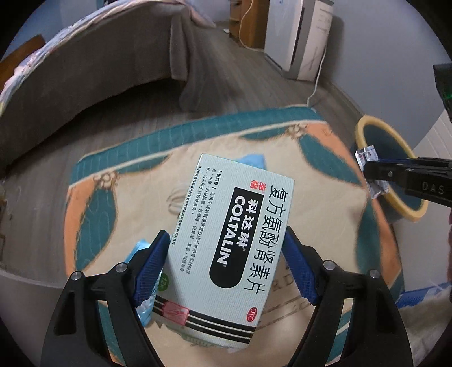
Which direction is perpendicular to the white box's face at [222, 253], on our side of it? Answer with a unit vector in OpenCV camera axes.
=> [-0.01, -0.35, -0.94]
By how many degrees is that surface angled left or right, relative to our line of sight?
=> left by 1 degree
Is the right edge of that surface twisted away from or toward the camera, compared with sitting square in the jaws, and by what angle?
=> toward the camera by 1 degree
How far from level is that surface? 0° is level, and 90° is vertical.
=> 7 degrees
